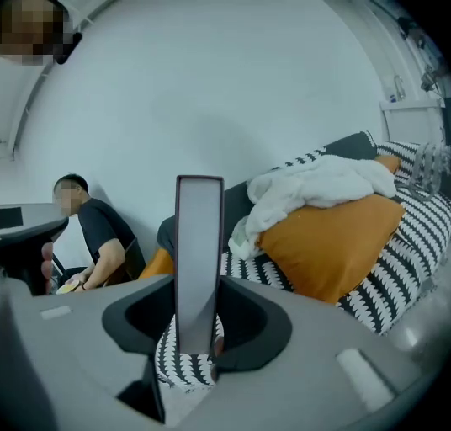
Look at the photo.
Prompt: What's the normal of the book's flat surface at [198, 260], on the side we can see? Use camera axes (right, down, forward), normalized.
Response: (0.24, 0.02, -0.97)

